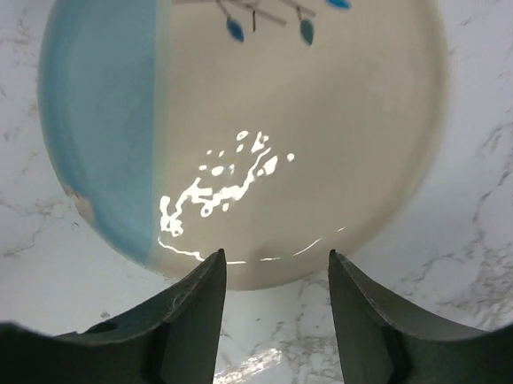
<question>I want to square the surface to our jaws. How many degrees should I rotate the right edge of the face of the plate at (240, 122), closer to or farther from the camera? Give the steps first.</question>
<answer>Normal (right, down, forward): x=-0.19, y=-0.03, z=-0.98
Line between the fingertips: x=1.00, y=-0.01, z=-0.07
Result: Turn it farther from the camera by 7 deg.</answer>
